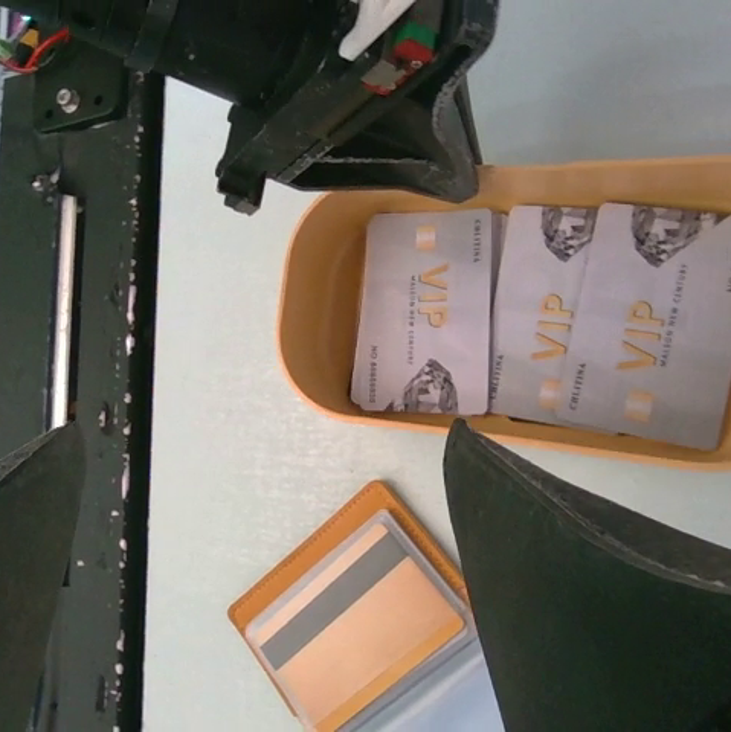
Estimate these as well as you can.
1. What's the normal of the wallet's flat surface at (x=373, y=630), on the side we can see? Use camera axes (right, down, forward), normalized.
[-0.34, -0.11, -0.93]
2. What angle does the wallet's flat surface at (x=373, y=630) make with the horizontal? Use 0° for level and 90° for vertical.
2°
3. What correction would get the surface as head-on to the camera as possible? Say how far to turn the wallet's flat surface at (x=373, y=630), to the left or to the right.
turn it right by 20°
